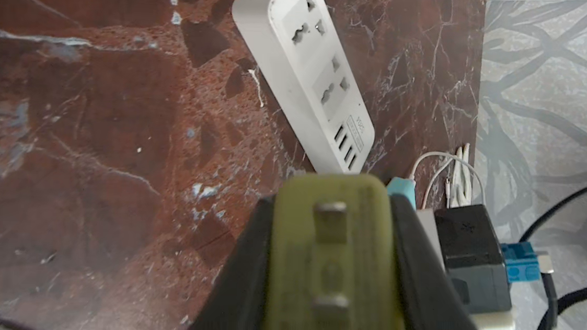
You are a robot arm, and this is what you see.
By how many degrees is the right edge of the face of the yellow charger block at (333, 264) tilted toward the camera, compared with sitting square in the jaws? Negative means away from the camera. 0
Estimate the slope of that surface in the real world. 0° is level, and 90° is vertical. 64 deg
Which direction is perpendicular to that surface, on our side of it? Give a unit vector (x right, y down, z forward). [-0.10, -0.33, -0.94]
